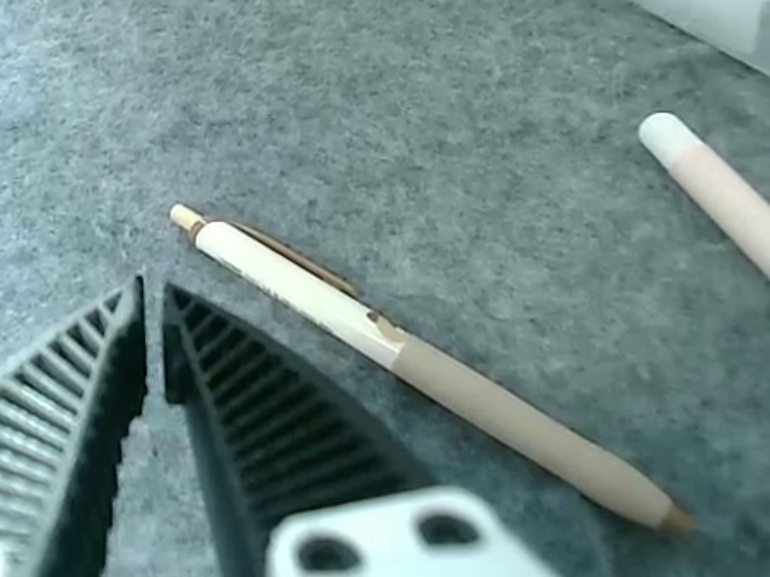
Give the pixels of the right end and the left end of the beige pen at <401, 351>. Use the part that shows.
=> <687, 532> and <173, 206>
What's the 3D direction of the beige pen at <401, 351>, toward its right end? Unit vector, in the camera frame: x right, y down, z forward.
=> x=0.83, y=0.49, z=-0.26
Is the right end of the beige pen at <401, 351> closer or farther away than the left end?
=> closer
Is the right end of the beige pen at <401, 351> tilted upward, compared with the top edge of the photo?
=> no
